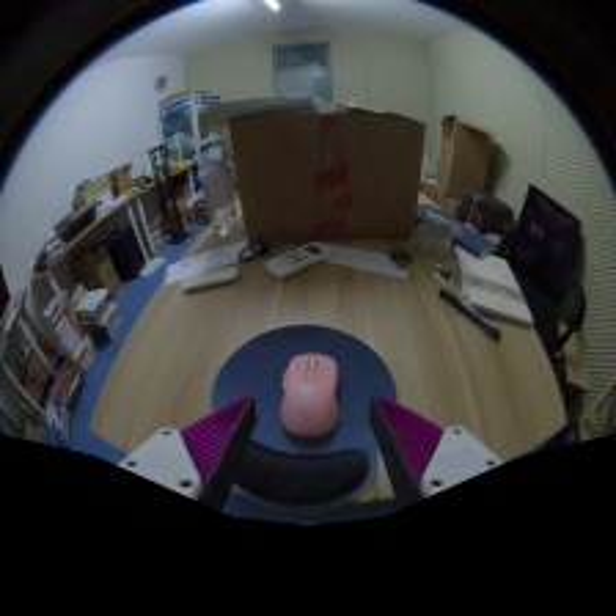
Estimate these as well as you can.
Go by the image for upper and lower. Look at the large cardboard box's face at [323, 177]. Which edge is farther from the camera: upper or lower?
the lower edge
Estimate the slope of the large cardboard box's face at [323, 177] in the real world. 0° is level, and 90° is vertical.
90°
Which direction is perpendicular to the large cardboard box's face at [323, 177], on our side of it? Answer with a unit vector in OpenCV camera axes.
x=0.05, y=0.68, z=-0.73
